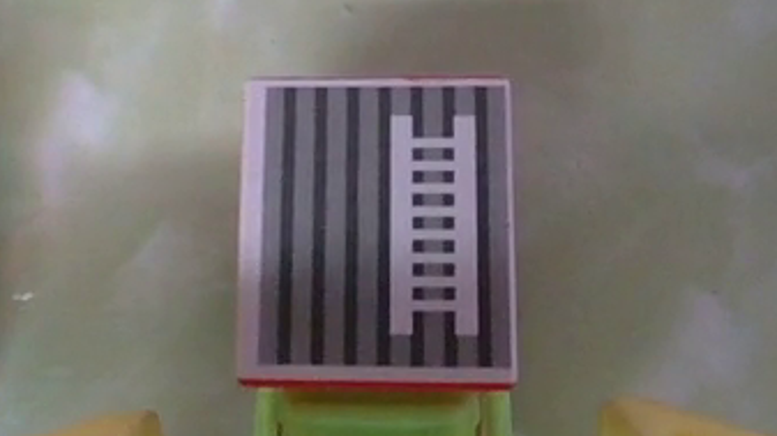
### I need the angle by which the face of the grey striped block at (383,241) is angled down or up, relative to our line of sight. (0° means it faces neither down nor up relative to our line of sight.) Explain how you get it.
Normal (right, down, forward): x=-0.03, y=-0.07, z=-1.00
Result: 2° up

